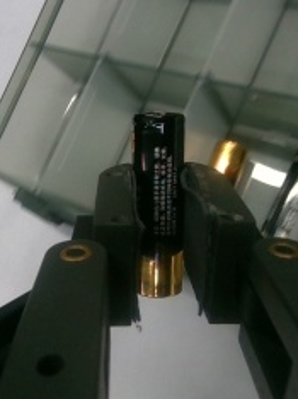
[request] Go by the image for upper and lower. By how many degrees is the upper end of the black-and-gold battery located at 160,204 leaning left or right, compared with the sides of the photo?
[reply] Left by 3 degrees.
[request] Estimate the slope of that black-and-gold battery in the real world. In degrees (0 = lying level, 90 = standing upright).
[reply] 26 degrees.
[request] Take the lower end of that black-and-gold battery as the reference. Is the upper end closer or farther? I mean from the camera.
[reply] Closer.
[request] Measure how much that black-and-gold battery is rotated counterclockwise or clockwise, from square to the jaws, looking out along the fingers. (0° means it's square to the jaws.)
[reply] Counterclockwise by 5 degrees.
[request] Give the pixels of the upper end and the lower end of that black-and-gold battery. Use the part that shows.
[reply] 155,112 and 165,297
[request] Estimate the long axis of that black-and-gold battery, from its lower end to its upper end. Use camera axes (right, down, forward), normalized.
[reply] x=-0.06, y=-0.98, z=-0.21
